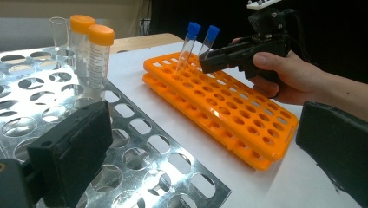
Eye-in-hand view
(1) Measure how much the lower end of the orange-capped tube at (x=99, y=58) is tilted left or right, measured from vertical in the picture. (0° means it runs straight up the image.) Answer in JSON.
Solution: {"direction": "left", "degrees": 4}
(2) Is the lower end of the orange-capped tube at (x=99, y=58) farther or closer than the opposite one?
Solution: Farther
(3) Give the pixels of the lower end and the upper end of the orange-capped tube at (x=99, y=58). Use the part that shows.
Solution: (x=96, y=89) and (x=101, y=25)
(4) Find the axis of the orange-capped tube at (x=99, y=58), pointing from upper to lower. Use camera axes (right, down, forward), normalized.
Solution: (-0.34, 0.73, 0.60)
